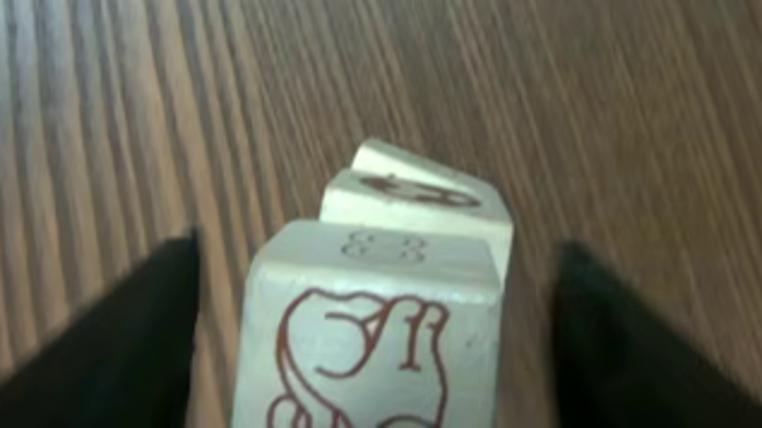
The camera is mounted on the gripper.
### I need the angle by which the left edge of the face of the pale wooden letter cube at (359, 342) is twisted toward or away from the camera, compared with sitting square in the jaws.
1° away

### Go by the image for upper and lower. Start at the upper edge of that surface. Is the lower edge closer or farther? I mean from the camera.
Farther

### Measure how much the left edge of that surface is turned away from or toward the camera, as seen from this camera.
2° away

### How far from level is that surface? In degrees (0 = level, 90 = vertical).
3°

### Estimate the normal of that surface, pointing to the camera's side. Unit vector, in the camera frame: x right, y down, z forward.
[-0.01, 0.14, -0.99]

